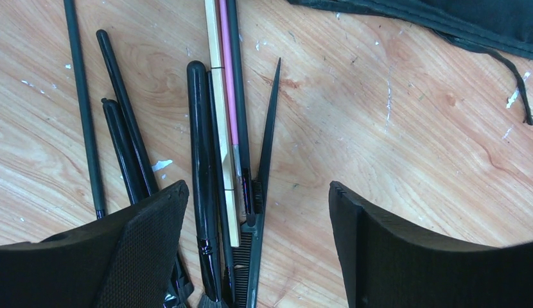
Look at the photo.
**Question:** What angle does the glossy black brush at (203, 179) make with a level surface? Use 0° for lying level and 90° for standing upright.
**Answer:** 0 degrees

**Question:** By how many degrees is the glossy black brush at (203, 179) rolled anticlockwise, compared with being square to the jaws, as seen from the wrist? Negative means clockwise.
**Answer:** 1

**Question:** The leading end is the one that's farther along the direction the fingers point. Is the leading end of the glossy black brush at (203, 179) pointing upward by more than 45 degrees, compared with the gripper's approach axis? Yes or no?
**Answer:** yes

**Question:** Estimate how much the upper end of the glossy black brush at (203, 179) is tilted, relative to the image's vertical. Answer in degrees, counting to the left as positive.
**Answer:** 4

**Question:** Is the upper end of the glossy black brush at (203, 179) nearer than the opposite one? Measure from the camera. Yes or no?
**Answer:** yes

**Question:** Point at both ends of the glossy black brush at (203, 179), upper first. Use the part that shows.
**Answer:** (195, 61) and (213, 305)

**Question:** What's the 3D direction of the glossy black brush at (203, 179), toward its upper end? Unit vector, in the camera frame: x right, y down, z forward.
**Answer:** [-0.01, -0.97, -0.24]

